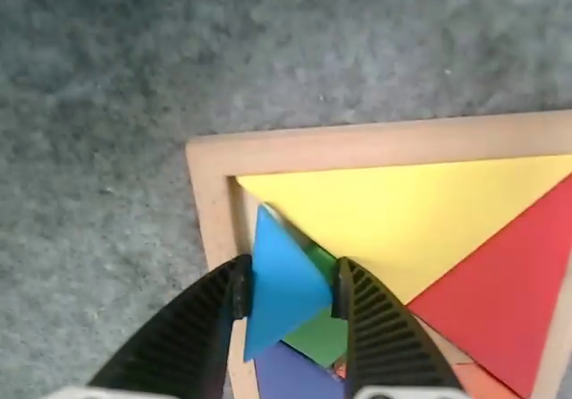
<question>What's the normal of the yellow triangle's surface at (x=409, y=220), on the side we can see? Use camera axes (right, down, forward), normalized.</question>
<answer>(-0.04, 0.37, -0.93)</answer>
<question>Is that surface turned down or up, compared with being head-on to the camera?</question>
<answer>down</answer>
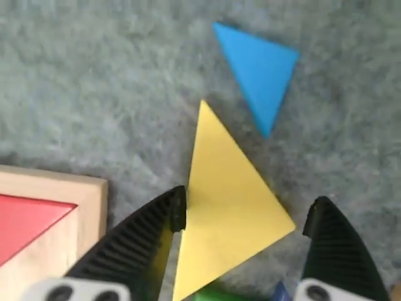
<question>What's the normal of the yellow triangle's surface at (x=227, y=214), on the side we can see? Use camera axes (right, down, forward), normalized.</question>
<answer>(-0.10, 0.16, -0.98)</answer>
